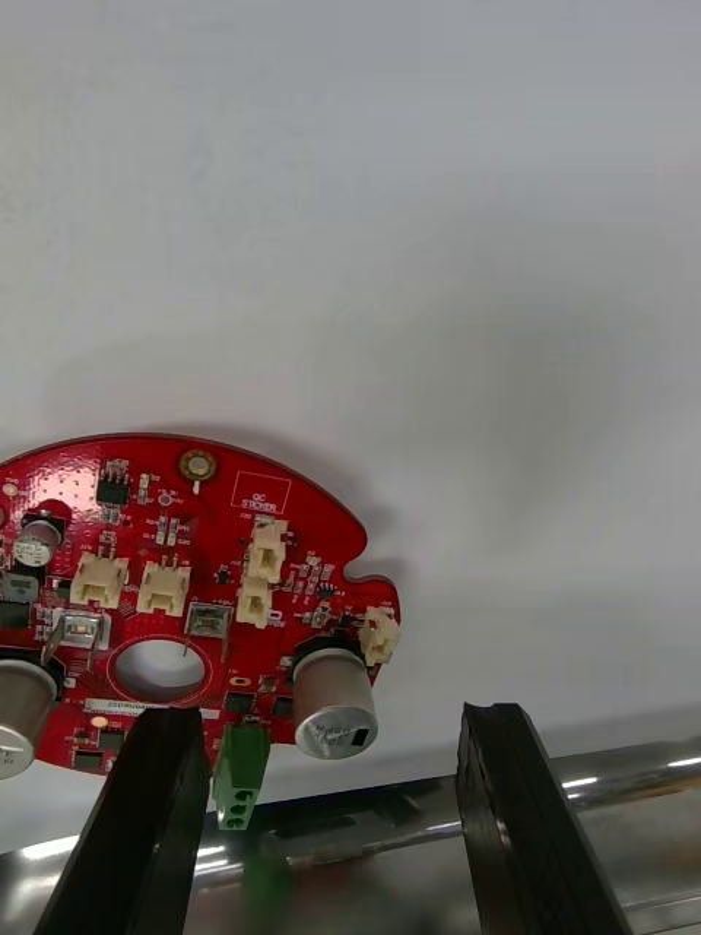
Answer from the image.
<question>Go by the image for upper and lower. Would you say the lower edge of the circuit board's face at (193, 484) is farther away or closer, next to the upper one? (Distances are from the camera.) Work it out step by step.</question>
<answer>Normal (right, down, forward): [0.14, 0.49, -0.86]
Result: farther away</answer>
